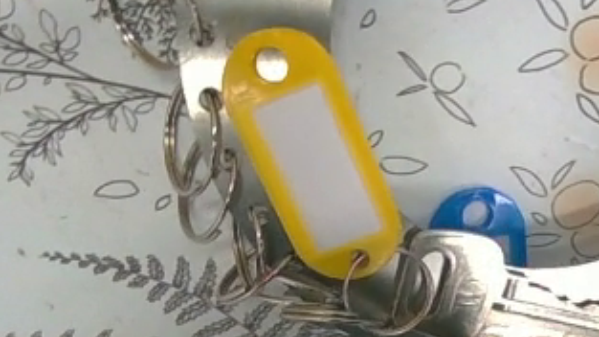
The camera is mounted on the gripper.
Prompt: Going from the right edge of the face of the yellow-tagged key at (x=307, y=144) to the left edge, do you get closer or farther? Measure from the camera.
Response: farther

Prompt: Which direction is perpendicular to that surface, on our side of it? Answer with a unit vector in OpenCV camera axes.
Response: (-0.17, 0.04, -0.98)

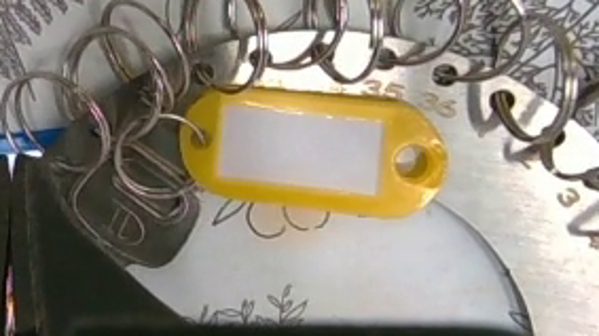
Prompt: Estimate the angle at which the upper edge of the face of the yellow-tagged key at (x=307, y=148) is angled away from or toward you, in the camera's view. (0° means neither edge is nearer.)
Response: toward by 5°

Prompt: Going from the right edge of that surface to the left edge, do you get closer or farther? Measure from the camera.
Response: closer

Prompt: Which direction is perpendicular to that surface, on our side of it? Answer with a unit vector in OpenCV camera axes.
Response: (0.16, 0.11, -0.98)

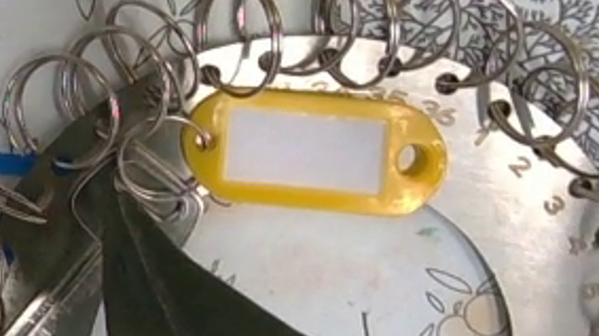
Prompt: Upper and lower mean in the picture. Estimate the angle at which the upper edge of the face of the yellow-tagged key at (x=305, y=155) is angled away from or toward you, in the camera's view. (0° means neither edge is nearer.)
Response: toward by 3°

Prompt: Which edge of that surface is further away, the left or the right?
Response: right

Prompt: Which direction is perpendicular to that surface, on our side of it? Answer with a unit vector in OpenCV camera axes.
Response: (0.24, 0.07, -0.97)

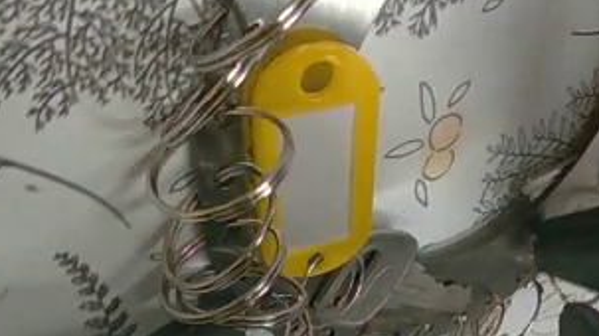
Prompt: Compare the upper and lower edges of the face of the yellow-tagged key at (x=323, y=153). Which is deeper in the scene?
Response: lower

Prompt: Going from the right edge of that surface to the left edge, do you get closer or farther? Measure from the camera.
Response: closer

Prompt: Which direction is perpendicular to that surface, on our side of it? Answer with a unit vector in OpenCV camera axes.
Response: (0.45, 0.50, -0.74)

